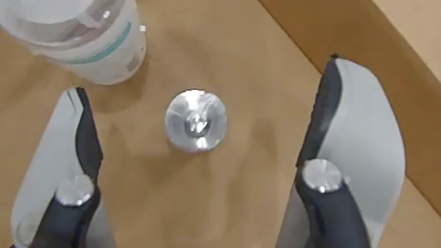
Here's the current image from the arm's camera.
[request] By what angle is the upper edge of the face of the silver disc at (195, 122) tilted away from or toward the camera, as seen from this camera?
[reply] Away by 4°.
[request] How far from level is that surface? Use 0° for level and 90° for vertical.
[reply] 17°.
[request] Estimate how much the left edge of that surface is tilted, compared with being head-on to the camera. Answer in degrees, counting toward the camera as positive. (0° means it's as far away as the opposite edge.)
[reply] 2
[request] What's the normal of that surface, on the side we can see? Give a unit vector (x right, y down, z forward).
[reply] [0.10, -0.06, -0.99]
